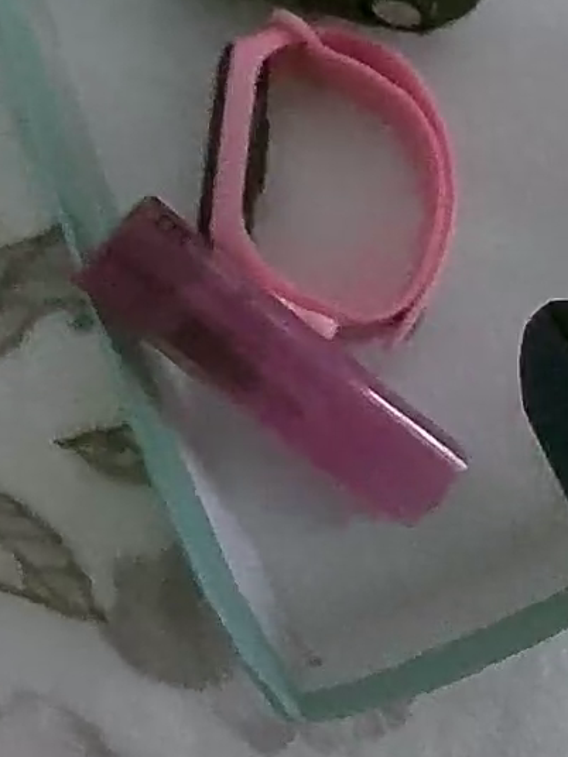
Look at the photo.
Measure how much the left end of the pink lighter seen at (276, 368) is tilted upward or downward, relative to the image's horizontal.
up by 39 degrees
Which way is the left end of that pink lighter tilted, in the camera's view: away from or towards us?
towards
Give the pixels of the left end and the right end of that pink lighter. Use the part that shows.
(111, 231) and (444, 497)
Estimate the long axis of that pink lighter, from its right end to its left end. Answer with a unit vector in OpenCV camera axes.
x=-0.74, y=-0.60, z=-0.32
